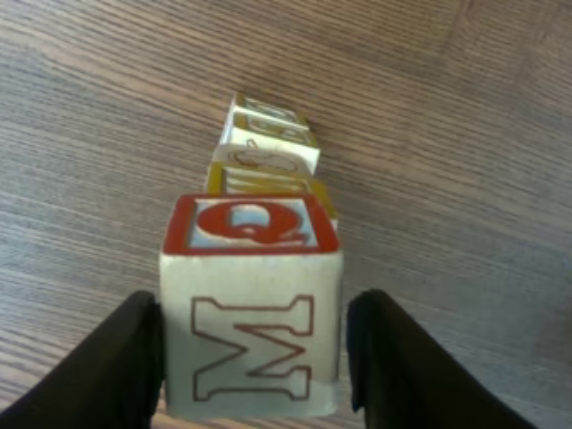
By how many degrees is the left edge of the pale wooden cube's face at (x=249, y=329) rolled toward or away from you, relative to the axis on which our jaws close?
4° toward me
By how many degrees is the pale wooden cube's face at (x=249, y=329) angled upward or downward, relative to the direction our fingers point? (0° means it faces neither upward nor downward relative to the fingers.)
20° upward
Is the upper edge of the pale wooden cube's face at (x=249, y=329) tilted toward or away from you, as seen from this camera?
Toward me
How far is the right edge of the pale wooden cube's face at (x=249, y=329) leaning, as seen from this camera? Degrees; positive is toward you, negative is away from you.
-4
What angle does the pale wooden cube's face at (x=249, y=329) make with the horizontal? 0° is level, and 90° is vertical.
6°
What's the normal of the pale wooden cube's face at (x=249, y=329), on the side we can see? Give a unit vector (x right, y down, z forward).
(0.12, 0.26, -0.96)
